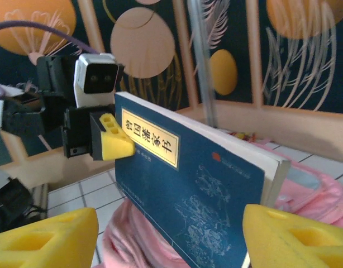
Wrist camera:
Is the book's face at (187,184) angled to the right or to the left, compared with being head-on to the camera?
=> to the left
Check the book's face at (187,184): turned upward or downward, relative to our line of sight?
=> downward
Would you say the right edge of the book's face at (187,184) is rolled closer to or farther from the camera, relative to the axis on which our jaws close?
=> closer to the camera
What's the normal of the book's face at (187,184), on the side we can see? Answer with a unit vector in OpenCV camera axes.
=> x=-0.74, y=0.19, z=-0.64
